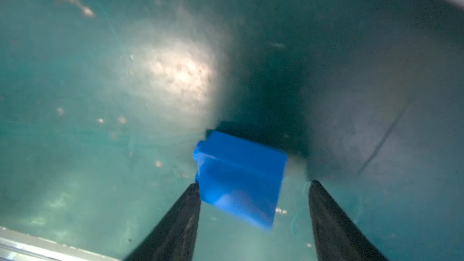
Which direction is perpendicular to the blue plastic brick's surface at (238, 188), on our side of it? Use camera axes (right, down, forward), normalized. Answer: (-0.27, 0.47, -0.84)
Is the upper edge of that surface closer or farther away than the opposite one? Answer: closer
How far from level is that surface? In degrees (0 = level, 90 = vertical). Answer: 11 deg
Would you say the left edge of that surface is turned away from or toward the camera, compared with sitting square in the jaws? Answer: away
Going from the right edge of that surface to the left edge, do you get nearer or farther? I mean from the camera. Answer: farther
